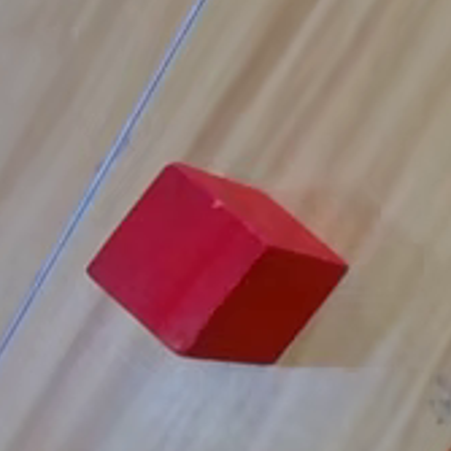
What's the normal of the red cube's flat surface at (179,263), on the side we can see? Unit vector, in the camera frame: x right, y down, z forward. x=-0.58, y=-0.13, z=-0.80
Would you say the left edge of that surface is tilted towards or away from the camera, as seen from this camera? away
